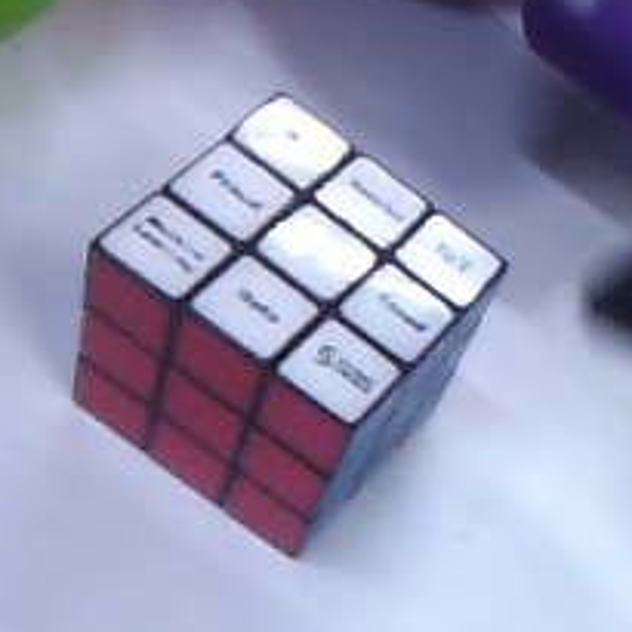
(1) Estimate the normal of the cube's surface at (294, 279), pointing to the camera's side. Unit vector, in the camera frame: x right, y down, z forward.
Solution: x=0.19, y=-0.58, z=-0.80
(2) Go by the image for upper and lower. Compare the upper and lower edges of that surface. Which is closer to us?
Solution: Lower
